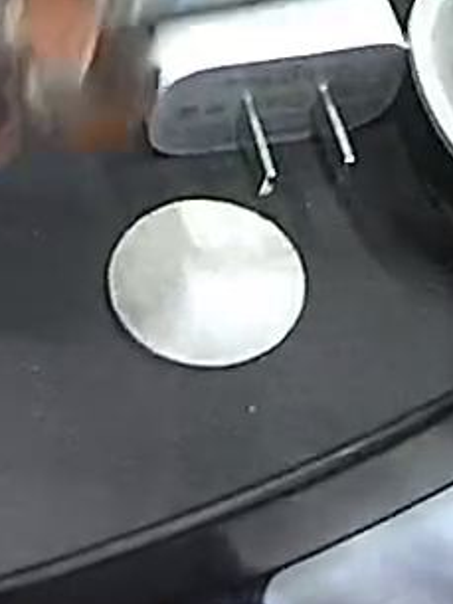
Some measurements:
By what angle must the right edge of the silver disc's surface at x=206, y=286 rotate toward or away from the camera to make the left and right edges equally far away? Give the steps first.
Normal (right, down, forward): (0.18, -0.39, -0.90)
Result: Turn it toward the camera by 11°
